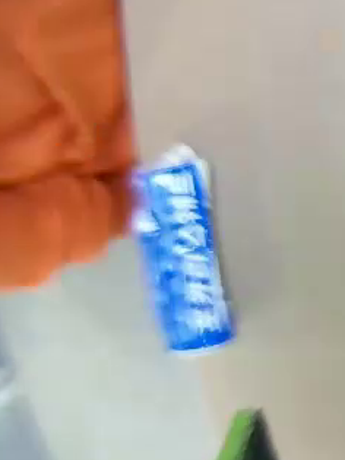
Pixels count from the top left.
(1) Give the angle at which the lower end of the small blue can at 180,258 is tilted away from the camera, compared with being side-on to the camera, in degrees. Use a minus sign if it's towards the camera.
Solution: 5
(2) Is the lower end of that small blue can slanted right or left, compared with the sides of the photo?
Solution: Right
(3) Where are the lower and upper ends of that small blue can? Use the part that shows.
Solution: 200,350 and 164,165
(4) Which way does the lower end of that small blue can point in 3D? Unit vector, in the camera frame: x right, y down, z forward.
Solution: x=0.19, y=0.98, z=0.03
